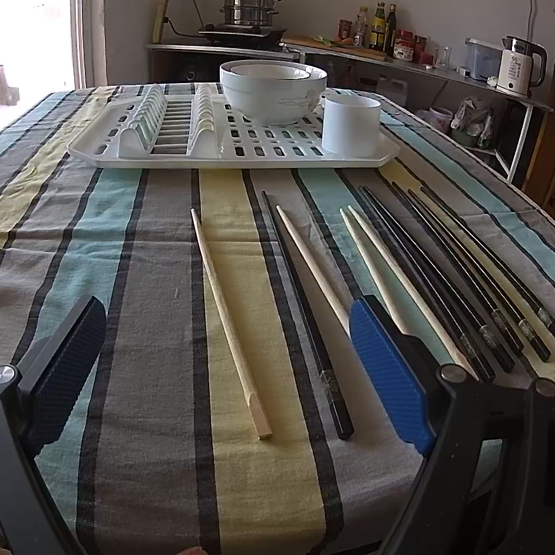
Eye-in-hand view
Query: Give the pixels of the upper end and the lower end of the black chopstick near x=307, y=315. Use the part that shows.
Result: x=262, y=191 and x=348, y=439
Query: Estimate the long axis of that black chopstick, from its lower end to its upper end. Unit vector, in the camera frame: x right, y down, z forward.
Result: (-0.21, -0.67, 0.72)
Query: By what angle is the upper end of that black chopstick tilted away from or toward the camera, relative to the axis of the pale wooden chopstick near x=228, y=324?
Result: Away from the camera by 4 degrees.
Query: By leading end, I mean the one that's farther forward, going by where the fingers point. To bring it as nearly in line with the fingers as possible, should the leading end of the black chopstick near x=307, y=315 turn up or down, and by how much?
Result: Turn it down by 15 degrees.
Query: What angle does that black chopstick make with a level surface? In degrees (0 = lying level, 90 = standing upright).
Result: 0 degrees.
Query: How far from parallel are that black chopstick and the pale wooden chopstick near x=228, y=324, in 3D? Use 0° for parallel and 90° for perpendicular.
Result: 8 degrees.
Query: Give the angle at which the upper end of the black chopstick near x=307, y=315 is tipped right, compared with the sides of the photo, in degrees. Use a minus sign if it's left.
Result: -19
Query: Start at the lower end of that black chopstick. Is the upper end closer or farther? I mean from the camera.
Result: Farther.
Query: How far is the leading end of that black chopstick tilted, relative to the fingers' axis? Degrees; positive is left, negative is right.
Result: 5
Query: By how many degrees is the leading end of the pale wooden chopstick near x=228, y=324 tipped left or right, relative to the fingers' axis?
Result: Left by 14 degrees.
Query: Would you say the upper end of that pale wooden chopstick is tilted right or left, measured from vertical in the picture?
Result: Left.
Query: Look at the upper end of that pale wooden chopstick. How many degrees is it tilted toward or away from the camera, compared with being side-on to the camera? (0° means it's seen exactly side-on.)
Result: Away from the camera by 43 degrees.
